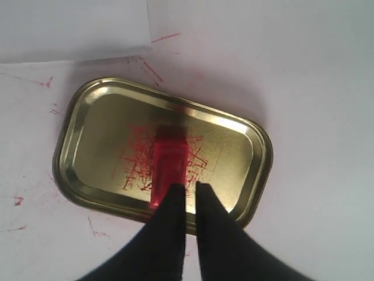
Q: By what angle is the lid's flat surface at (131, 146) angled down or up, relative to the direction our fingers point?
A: 13 degrees up
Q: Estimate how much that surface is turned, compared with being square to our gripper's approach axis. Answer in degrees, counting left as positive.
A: -7
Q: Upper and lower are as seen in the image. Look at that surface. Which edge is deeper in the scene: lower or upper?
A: lower
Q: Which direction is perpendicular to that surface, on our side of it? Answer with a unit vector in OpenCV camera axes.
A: [0.12, 0.18, -0.98]
